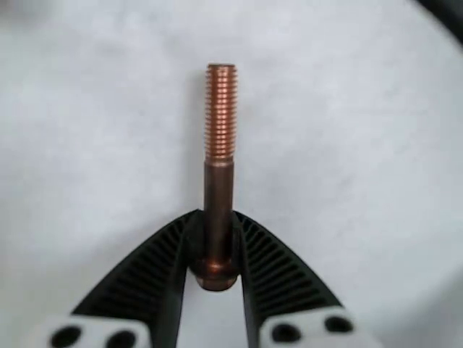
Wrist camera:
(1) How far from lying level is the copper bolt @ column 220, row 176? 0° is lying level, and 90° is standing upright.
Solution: 9°
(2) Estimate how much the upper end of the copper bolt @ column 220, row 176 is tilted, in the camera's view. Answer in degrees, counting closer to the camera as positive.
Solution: 20
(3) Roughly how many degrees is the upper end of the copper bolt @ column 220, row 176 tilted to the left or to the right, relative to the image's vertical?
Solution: right by 1°
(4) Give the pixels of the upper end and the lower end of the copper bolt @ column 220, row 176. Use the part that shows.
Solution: column 222, row 64 and column 217, row 290
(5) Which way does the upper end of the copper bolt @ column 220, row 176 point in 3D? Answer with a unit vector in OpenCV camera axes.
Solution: [0.03, -0.95, -0.30]
